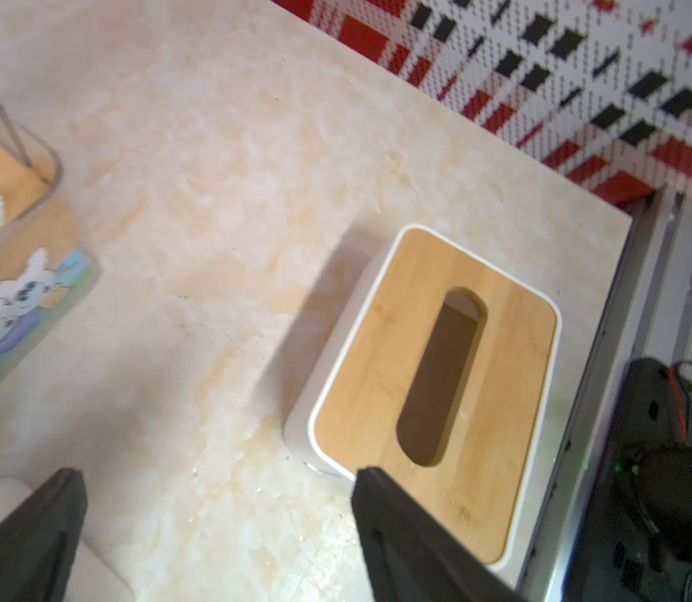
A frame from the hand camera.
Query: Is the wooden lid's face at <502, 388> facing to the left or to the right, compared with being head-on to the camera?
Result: to the right
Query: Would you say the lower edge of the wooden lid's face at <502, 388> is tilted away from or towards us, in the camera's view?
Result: towards us
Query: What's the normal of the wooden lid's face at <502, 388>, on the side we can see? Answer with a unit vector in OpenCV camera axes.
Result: (0.40, -0.37, -0.84)
